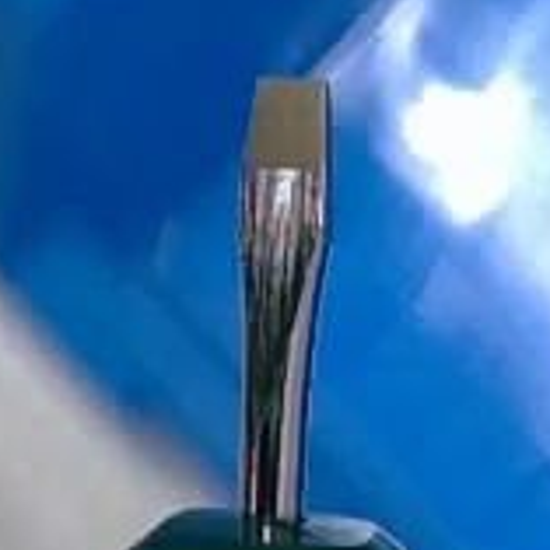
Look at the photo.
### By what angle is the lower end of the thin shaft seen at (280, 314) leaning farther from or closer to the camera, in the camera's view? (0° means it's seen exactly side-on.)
closer to the camera by 2 degrees

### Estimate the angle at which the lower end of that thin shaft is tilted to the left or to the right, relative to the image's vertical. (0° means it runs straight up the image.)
to the left by 4 degrees

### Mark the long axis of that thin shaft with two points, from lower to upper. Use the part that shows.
(266, 531) and (295, 78)

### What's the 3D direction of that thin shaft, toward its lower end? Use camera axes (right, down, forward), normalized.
[-0.07, 1.00, -0.06]

